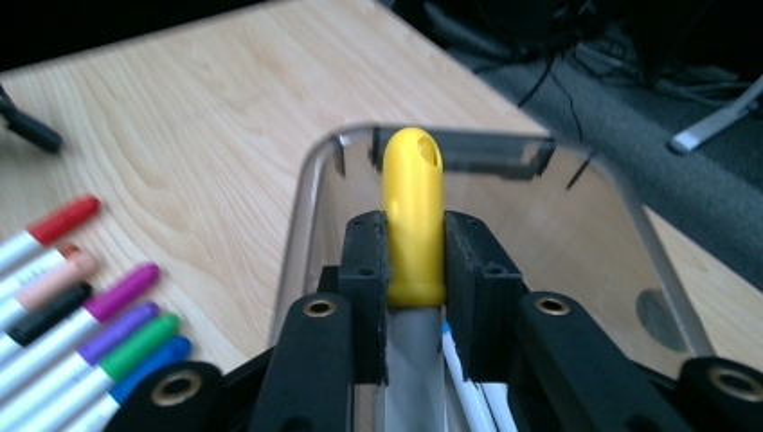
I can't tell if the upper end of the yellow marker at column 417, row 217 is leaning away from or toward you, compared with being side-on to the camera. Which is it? Away from me.
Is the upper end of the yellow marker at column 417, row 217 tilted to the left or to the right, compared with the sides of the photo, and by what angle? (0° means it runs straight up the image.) 1 deg to the left.
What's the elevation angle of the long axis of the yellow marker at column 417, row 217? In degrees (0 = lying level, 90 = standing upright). 13 deg.
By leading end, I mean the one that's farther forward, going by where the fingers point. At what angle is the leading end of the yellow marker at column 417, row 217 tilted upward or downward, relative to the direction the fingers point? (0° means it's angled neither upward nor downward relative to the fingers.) 50 deg upward.
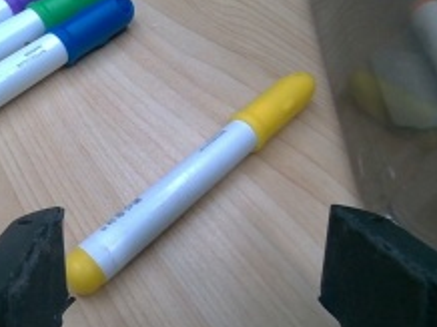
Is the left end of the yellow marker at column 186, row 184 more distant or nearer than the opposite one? Nearer.
